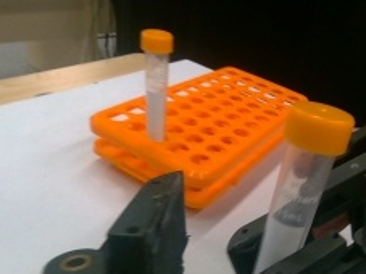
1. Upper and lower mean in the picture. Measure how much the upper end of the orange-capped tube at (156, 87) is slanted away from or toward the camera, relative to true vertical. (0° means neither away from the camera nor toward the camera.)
0 deg
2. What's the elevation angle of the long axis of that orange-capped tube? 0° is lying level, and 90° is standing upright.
87 deg
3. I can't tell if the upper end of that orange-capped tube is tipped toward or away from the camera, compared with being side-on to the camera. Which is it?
toward the camera
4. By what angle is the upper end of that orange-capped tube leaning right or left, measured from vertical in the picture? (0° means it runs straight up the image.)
right by 1 deg
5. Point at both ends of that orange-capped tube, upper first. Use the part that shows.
(157, 30) and (155, 140)
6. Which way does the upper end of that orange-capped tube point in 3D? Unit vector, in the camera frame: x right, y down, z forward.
x=0.07, y=-0.87, z=-0.49
